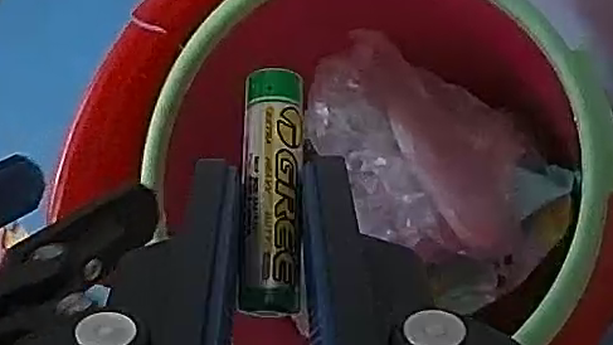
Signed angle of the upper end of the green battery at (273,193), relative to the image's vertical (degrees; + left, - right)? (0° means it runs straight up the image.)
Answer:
-1
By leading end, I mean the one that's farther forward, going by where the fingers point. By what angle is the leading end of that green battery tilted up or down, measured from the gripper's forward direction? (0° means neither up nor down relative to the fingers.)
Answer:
up by 37°
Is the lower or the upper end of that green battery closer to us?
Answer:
lower
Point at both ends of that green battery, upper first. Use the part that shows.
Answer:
(275,69) and (270,317)
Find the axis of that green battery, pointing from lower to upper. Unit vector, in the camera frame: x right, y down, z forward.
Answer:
[0.00, -0.91, 0.41]
